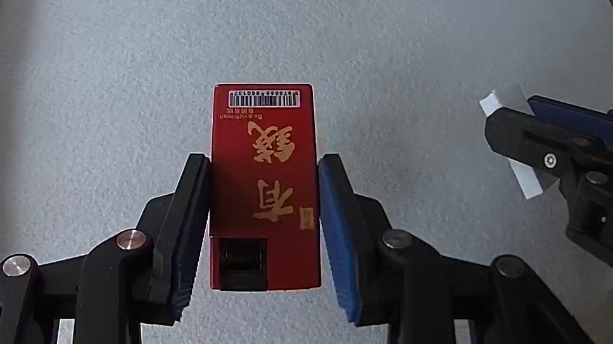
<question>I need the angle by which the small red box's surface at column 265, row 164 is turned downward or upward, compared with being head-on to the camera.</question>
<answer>Upward by 14°</answer>
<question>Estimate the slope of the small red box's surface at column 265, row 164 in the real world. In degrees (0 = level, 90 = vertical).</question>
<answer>5°</answer>
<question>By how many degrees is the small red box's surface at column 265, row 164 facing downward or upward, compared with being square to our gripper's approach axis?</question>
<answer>Upward by 44°</answer>
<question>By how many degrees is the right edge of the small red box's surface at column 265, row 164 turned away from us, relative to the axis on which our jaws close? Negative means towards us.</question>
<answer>1</answer>
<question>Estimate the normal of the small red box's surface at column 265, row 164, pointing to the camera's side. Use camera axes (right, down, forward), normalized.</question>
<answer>[0.14, -0.23, -0.96]</answer>
